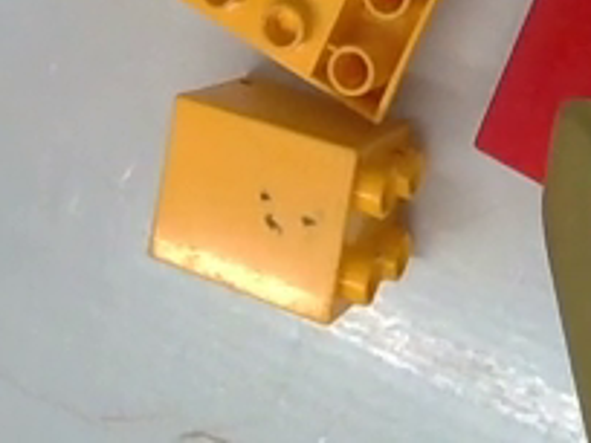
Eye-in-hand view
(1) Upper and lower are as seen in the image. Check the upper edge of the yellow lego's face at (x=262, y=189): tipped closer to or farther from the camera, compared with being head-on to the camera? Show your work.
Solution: Normal (right, down, forward): [-0.40, 0.21, -0.89]
Result: closer
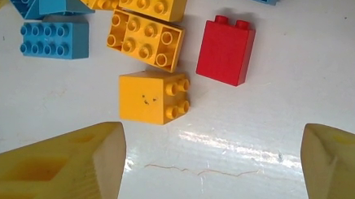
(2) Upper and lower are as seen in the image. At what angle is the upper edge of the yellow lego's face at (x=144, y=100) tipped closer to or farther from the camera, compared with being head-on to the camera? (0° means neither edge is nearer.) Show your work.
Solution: Normal (right, down, forward): [-0.51, 0.18, -0.84]
Result: closer by 12°
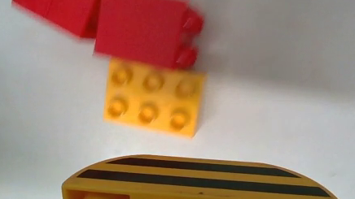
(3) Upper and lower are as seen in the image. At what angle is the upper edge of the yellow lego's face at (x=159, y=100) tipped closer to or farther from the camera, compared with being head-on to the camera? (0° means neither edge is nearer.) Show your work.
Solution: Normal (right, down, forward): [-0.21, 0.15, -0.97]
Result: closer by 9°
